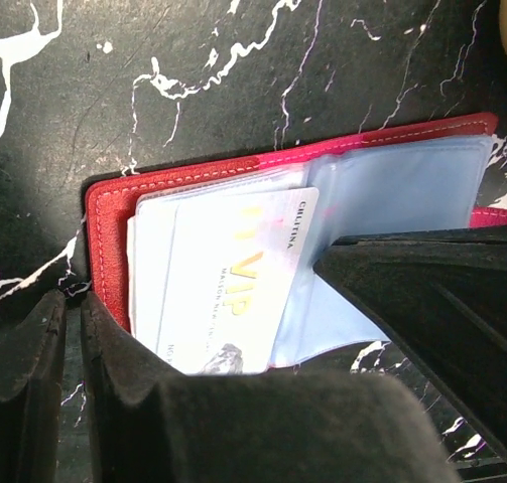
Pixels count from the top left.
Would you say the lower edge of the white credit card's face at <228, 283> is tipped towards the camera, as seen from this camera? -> no
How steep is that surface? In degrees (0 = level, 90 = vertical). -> 1 degree
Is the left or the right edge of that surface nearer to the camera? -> the left edge
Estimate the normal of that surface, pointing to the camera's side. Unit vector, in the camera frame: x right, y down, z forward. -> (0.56, 0.45, -0.70)
